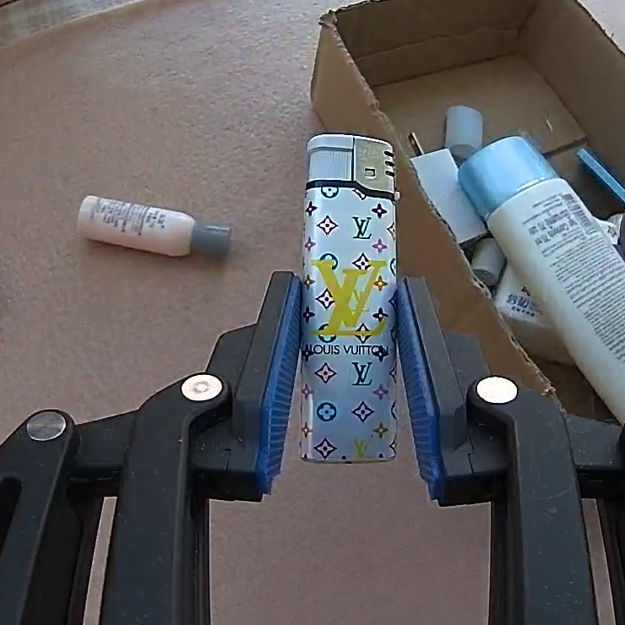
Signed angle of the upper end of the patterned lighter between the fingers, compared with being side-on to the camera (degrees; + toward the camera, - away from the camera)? -7
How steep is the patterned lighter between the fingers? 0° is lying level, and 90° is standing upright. 13 deg.
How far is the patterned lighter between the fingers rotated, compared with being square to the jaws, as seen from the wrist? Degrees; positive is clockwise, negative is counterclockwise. 0
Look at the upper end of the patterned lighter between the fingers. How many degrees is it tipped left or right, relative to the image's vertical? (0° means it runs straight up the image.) 0 deg.
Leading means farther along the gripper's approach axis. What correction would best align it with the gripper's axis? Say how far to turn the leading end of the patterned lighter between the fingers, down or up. Turn it 52 deg down.
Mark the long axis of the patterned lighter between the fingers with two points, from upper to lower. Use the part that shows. (349, 134) and (350, 462)
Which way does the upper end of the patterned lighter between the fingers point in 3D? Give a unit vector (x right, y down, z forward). [0.01, -1.00, 0.08]
